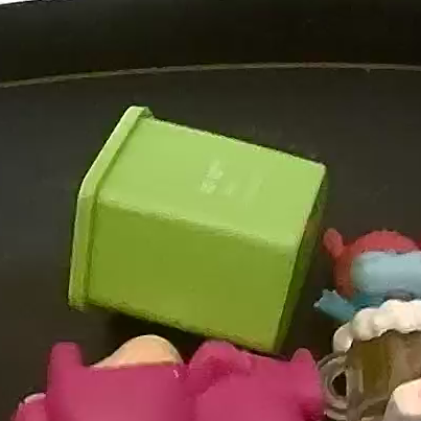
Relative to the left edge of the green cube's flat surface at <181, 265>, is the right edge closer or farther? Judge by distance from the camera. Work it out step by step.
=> Normal (right, down, forward): [-0.27, 0.27, -0.93]
Result: closer
